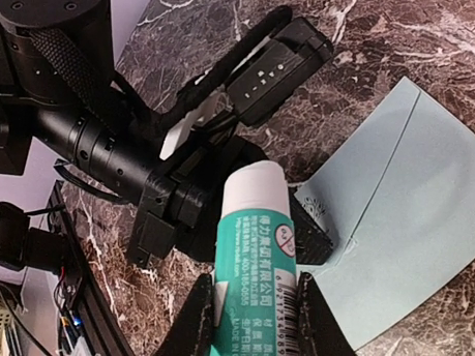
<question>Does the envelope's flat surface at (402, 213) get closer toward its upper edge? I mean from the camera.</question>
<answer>no</answer>
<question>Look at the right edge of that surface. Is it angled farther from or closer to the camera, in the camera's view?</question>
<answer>closer</answer>
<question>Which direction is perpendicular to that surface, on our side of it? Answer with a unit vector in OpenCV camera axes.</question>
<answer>x=-0.69, y=-0.26, z=-0.67</answer>
